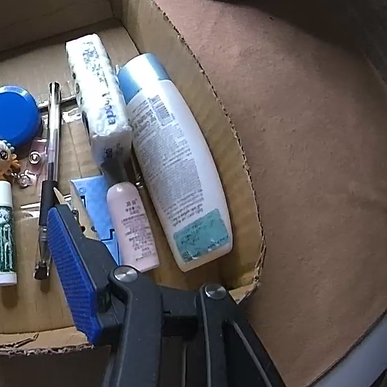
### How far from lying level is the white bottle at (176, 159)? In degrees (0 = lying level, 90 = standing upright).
1°

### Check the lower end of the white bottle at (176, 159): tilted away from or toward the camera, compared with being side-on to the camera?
toward

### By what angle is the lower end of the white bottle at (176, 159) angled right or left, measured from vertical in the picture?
19° right

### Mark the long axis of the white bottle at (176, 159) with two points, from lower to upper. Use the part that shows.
(204, 265) and (133, 57)

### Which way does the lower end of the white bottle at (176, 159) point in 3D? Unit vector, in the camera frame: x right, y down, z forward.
(0.33, 0.92, -0.22)

